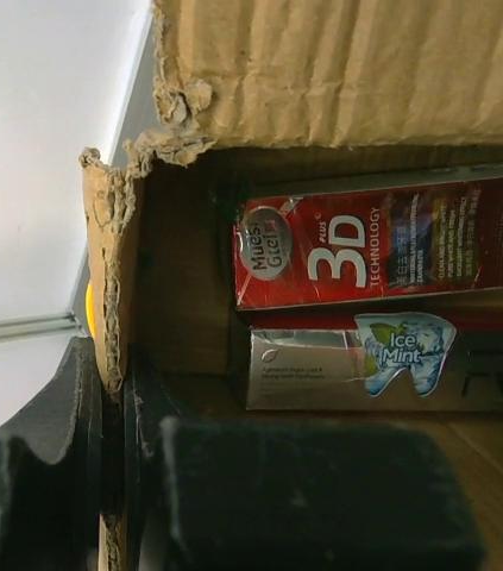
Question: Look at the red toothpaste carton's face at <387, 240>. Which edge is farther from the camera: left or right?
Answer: right

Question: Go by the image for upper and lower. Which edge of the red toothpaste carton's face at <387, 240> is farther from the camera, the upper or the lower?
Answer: lower

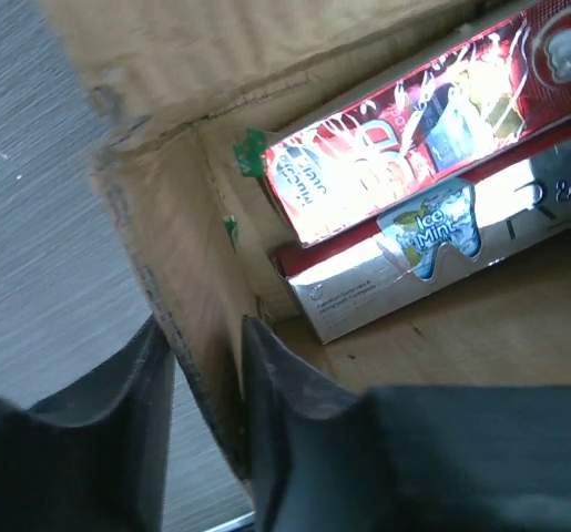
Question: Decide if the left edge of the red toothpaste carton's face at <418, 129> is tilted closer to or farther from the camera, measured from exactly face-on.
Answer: closer

